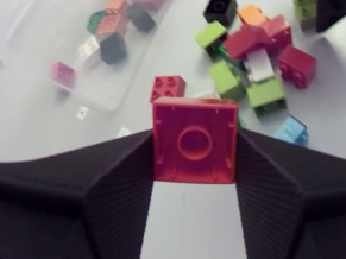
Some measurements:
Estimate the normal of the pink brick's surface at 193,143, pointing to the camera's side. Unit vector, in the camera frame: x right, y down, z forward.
[-0.11, 0.24, -0.96]
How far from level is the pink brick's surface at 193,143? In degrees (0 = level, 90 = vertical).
37°
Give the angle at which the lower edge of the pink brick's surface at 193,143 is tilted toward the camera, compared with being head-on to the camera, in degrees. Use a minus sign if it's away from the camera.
-17
